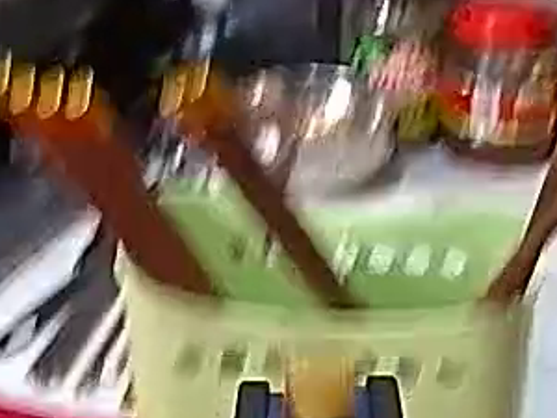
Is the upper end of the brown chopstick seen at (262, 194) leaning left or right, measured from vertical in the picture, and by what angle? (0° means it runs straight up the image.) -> 35 degrees left
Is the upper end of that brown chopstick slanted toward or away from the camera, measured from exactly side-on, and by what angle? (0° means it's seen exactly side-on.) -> 46 degrees toward the camera
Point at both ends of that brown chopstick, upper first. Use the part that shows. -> (177, 70) and (348, 316)
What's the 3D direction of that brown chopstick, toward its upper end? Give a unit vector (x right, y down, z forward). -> (-0.40, -0.57, -0.72)
